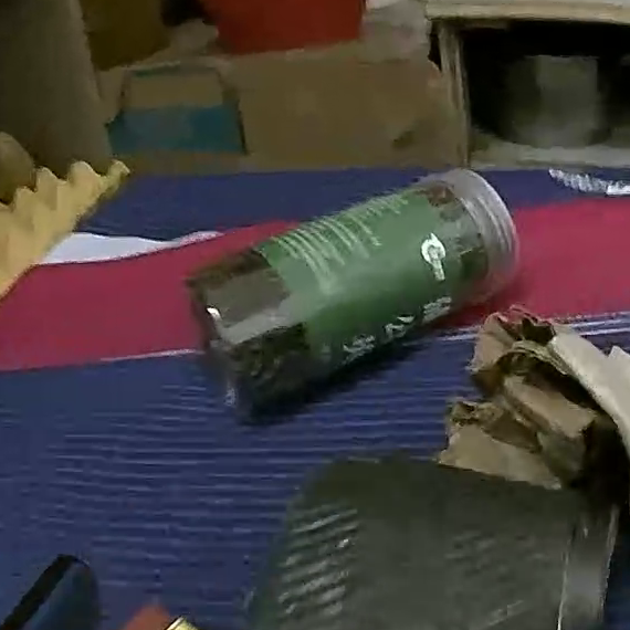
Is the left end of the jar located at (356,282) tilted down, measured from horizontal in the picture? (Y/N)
Y
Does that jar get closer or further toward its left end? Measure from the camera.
closer
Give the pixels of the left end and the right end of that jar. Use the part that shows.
(207,357) and (507,210)
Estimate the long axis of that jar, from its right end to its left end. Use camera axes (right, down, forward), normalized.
(-0.84, 0.42, -0.35)
